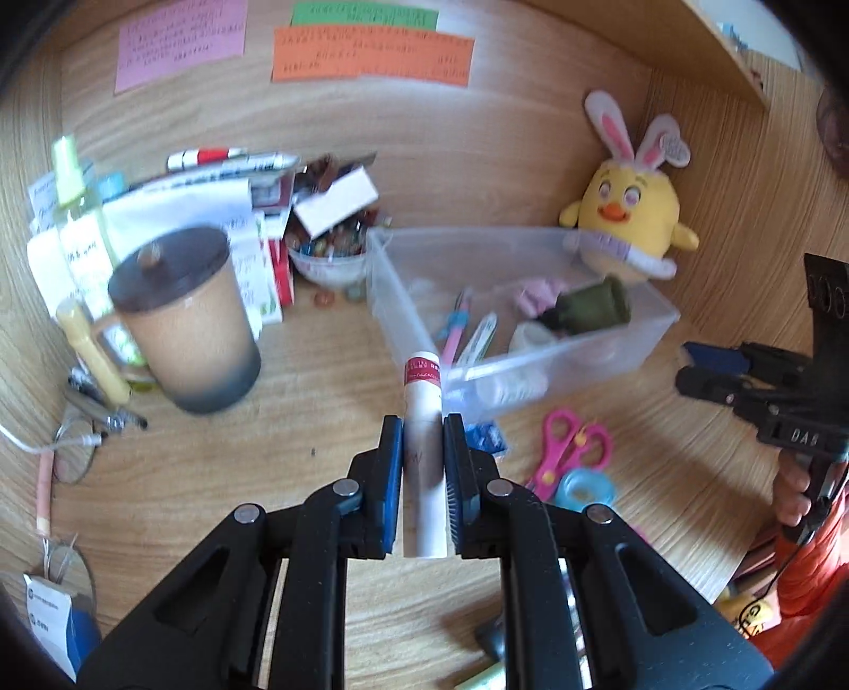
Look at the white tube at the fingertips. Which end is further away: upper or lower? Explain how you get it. Ends: upper (423,352); lower (423,558)
Axis, lower to upper (right, down, forward): x=0.00, y=-0.82, z=0.57
Result: upper
